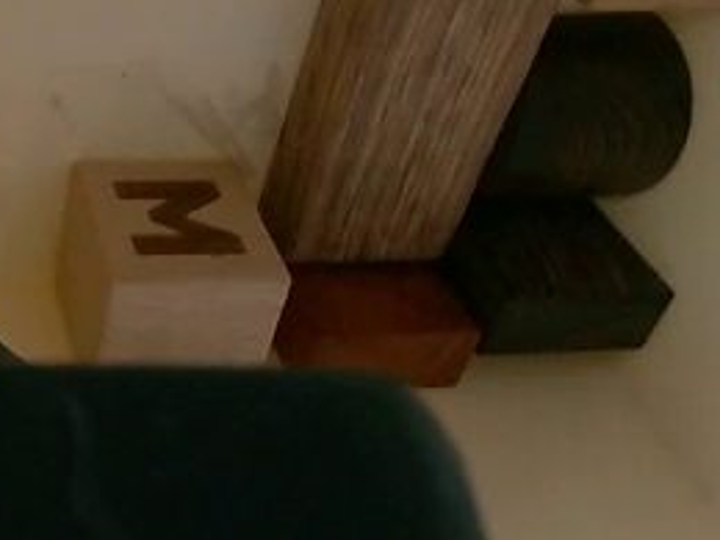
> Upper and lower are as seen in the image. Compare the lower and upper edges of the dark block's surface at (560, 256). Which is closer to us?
The lower edge
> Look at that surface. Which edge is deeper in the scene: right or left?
The right edge
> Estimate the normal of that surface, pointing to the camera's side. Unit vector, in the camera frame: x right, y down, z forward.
[0.30, -0.50, -0.81]
